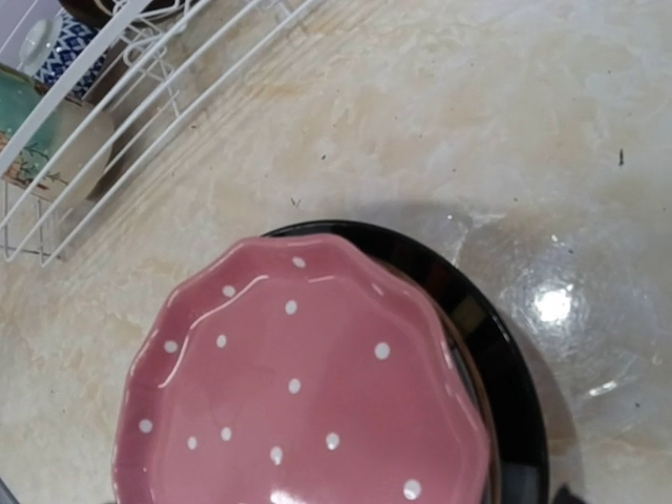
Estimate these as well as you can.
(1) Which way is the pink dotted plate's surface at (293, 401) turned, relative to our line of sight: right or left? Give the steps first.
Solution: Normal (right, down, forward): [-0.57, -0.28, -0.77]
Result: Left.
